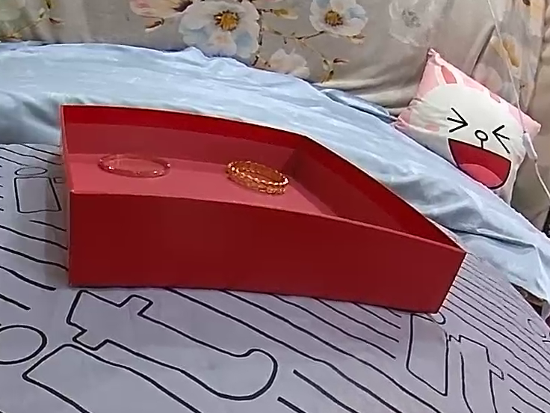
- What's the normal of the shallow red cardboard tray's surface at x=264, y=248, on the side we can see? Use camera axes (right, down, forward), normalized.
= x=0.37, y=0.42, z=-0.83
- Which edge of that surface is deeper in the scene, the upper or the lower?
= Lower.
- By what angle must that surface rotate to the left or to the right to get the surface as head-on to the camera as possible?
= Turn it 24 deg left.
